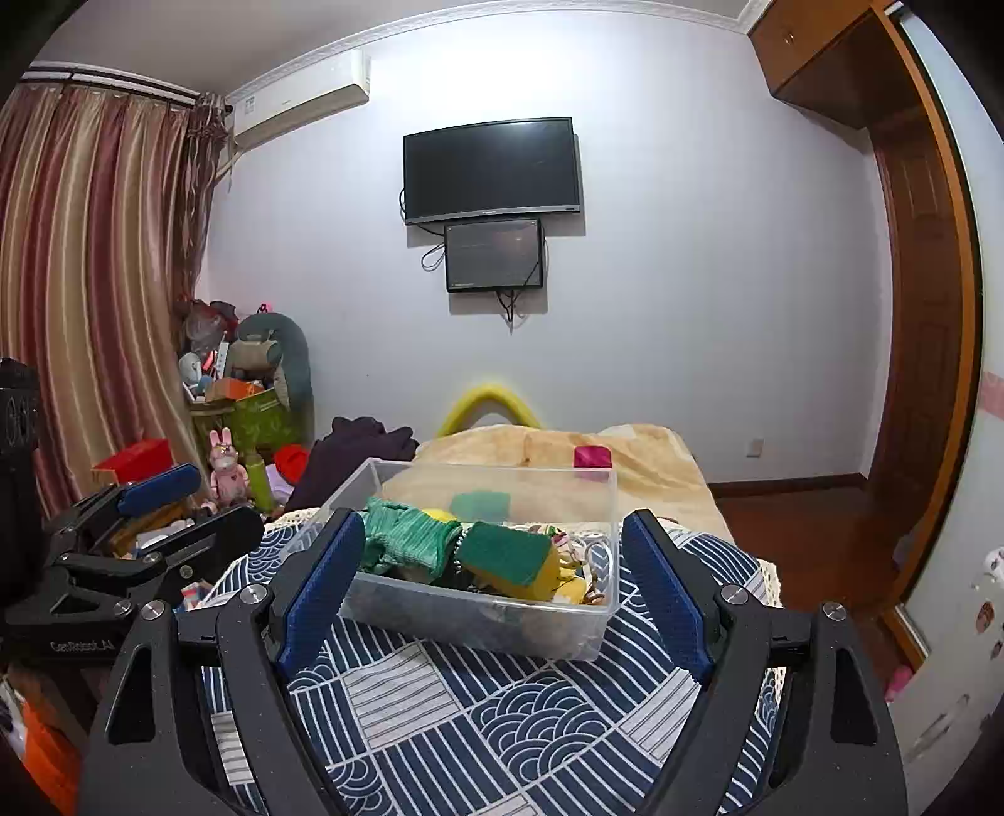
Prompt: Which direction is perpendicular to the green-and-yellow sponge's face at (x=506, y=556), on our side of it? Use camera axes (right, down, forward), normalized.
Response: (-0.40, -0.70, -0.59)

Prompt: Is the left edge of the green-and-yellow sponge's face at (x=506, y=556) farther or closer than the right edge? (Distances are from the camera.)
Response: farther

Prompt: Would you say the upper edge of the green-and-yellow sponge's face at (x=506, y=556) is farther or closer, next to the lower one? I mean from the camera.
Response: farther

